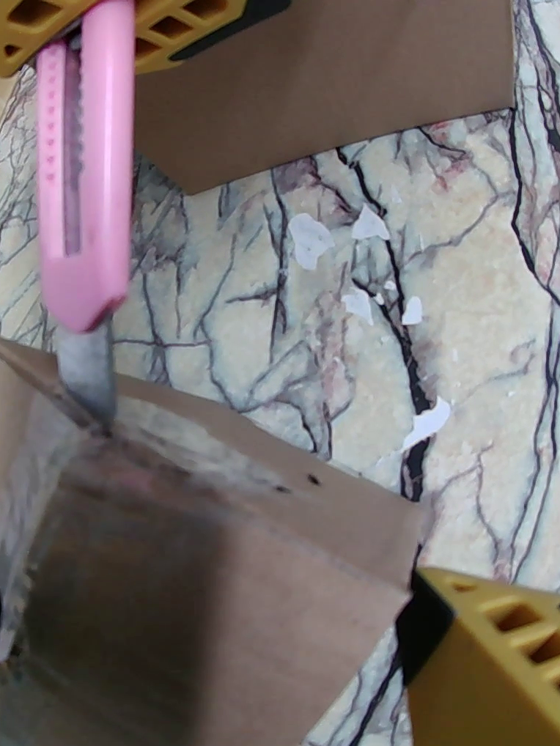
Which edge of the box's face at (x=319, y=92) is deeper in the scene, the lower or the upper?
the lower edge
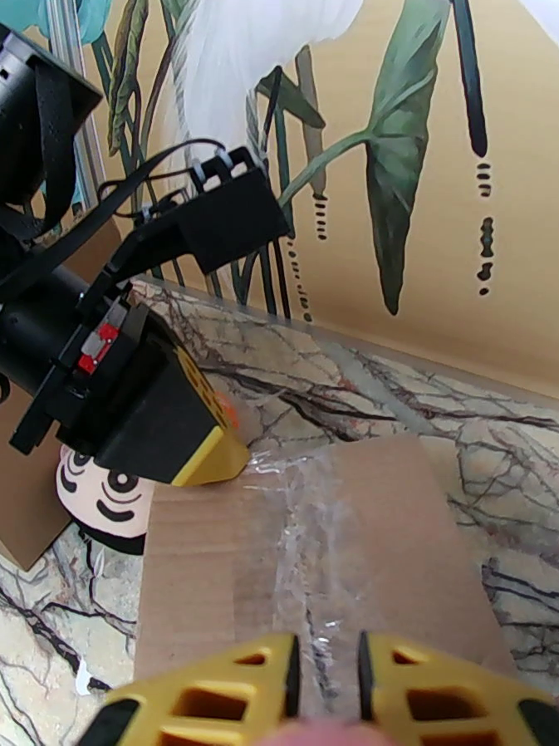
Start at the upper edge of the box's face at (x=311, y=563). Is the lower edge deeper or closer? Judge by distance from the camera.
closer
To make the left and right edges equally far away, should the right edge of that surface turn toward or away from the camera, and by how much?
turn it away from the camera by 8°
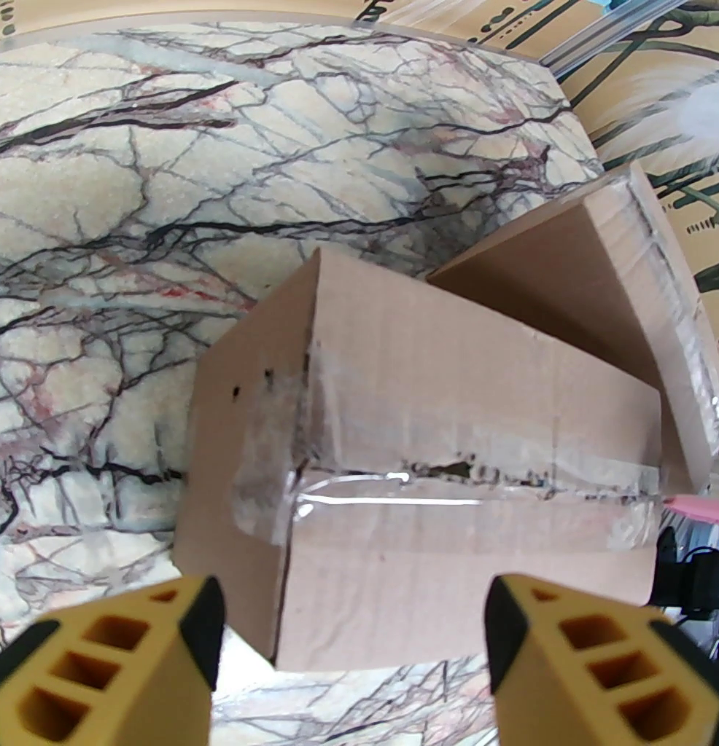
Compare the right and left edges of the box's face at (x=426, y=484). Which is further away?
the right edge
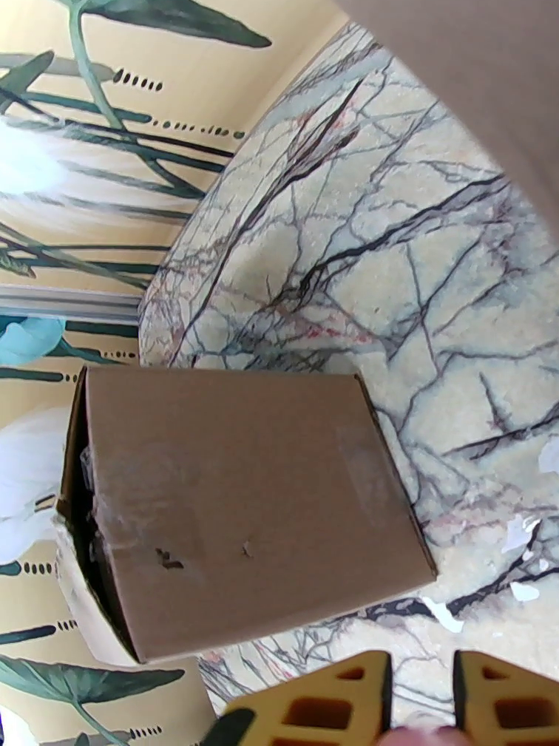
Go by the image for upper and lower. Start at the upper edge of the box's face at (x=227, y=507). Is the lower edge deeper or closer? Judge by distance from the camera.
closer
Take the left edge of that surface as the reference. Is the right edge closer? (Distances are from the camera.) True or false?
false
